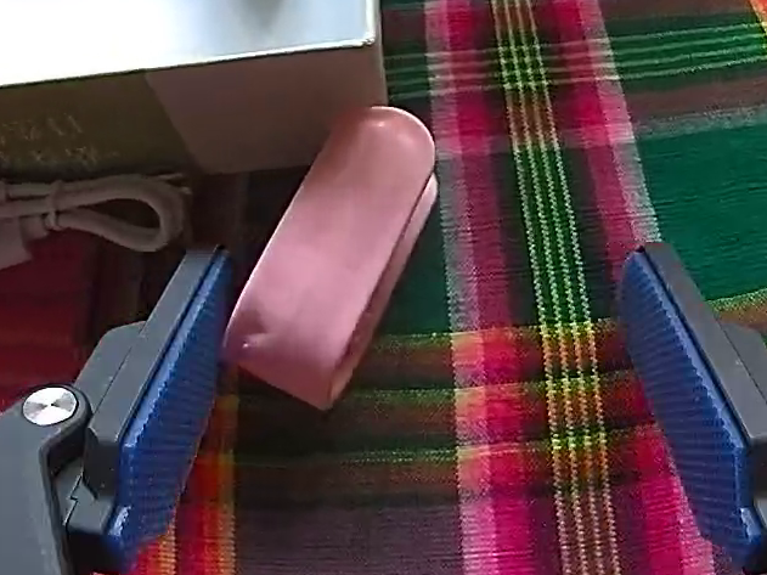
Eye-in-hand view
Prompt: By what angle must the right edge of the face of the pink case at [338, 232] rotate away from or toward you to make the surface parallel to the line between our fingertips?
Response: turn it toward me by 2 deg

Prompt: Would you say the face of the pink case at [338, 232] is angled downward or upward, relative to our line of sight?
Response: up

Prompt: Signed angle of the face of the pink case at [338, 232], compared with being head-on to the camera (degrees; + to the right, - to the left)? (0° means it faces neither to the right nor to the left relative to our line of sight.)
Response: -4

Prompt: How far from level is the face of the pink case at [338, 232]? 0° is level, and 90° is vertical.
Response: 8 deg

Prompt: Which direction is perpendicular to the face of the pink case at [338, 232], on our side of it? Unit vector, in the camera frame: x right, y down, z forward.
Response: x=-0.01, y=-0.26, z=-0.96

